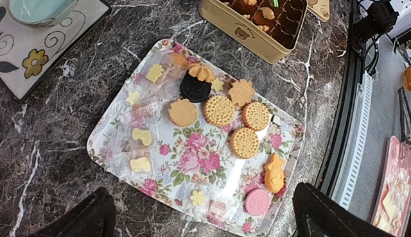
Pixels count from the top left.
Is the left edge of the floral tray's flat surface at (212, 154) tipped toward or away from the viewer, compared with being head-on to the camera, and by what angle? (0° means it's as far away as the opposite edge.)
22 degrees toward the viewer
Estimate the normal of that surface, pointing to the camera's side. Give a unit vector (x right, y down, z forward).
[0.35, -0.17, -0.92]
